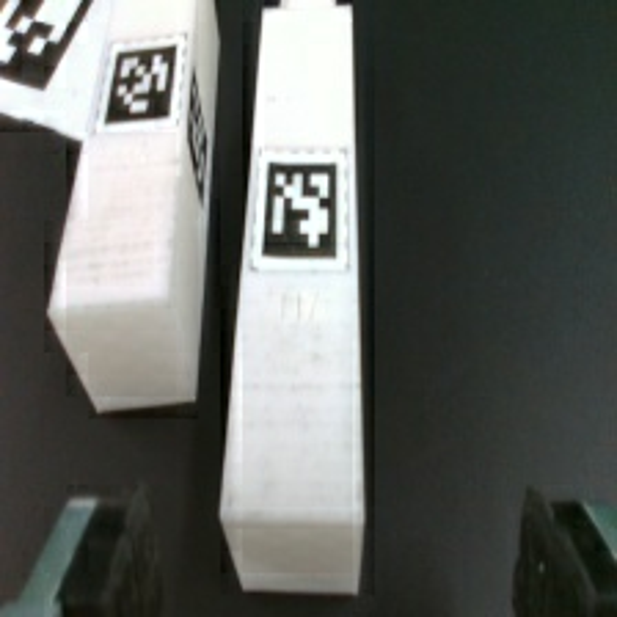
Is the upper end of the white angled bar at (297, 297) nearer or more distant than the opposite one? More distant.
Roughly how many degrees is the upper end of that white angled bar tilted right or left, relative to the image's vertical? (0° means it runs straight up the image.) 2 degrees right.
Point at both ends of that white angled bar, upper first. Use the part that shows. (305, 0) and (288, 593)
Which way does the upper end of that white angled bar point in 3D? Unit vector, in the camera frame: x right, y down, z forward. x=0.03, y=-0.81, z=0.59
